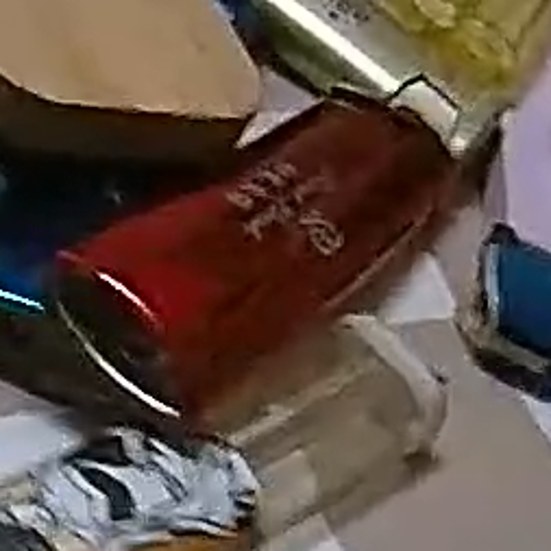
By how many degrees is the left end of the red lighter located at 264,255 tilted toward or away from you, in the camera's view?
Toward by 56 degrees
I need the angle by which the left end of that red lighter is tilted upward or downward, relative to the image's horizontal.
Down by 36 degrees
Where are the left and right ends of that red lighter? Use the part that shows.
89,379 and 433,125
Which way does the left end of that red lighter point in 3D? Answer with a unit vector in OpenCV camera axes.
[-0.48, 0.34, -0.81]
